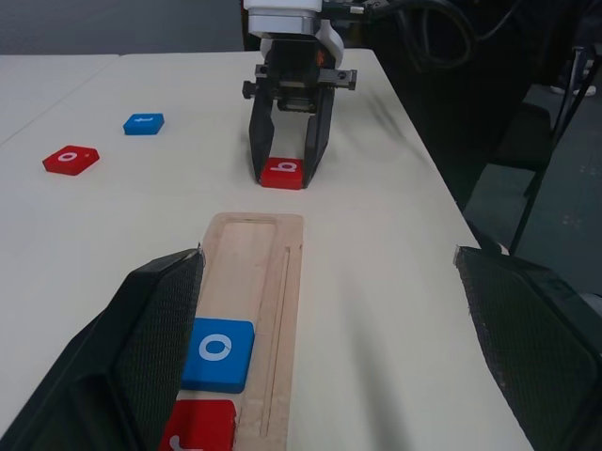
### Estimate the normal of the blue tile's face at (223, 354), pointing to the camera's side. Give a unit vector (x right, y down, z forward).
[0.03, -0.78, -0.63]

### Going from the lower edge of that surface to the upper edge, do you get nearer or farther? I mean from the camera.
farther

